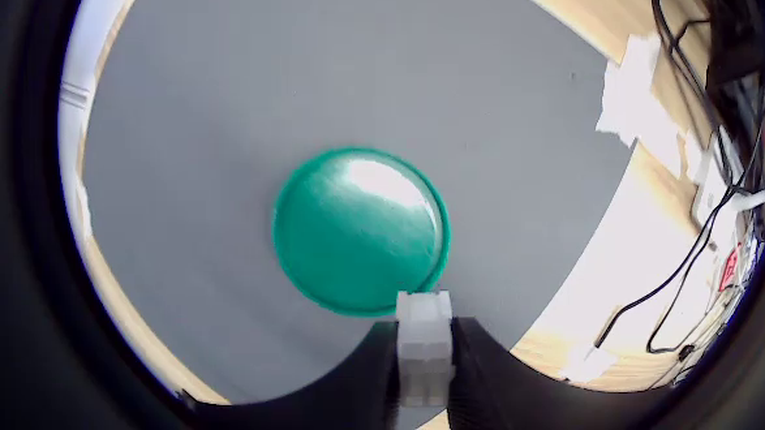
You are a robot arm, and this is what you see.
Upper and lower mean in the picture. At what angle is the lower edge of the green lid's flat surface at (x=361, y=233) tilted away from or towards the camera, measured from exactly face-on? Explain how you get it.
Normal (right, down, forward): [-0.06, 0.11, -0.99]
Result: 9 degrees away from the camera.

